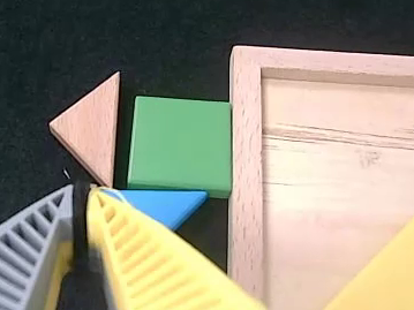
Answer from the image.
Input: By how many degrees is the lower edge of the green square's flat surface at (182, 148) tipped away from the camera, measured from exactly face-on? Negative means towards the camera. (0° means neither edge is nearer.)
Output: -24
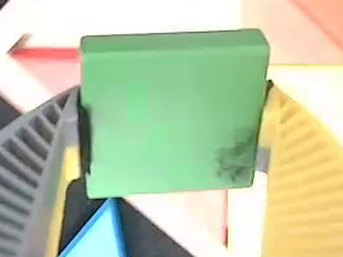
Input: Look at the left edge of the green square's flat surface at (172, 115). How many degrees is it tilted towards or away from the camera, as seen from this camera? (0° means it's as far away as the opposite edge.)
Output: 8° towards the camera
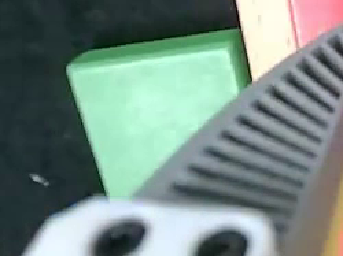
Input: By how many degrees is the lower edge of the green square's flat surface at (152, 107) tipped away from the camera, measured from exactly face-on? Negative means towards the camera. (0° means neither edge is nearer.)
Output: 30
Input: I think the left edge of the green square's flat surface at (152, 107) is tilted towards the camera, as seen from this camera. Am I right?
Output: no
